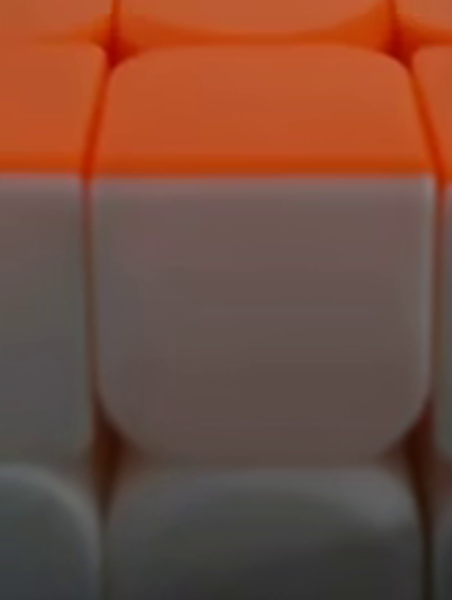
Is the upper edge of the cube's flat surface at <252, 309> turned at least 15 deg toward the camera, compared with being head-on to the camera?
yep

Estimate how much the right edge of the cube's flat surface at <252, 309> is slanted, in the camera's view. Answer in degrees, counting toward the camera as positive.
-3

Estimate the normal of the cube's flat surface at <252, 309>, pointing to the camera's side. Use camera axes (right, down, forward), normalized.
x=0.03, y=0.51, z=-0.86

